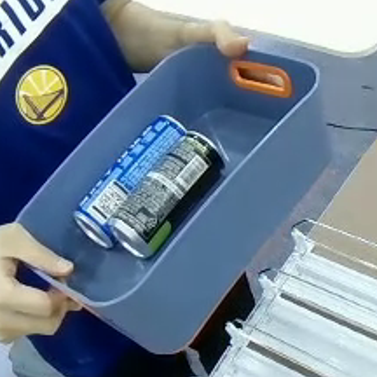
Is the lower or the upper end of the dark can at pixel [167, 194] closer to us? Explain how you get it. Ends: upper [211, 143]; lower [124, 246]
Axis, lower to upper (right, down, forward): [0.62, -0.71, 0.33]
Result: The lower end
